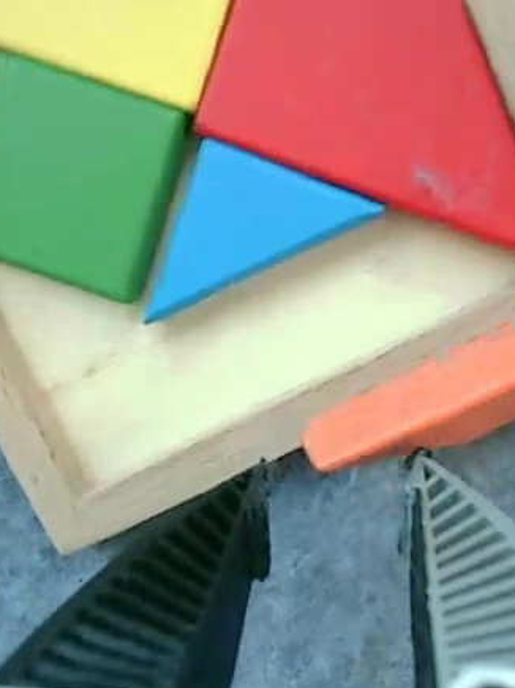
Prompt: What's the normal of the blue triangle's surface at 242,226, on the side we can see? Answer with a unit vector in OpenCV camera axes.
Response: (-0.17, 0.13, -0.98)

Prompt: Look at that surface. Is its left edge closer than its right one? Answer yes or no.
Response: No

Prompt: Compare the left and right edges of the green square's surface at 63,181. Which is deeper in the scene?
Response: The left edge

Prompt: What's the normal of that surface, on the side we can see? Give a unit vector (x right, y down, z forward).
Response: (-0.18, 0.13, -0.98)

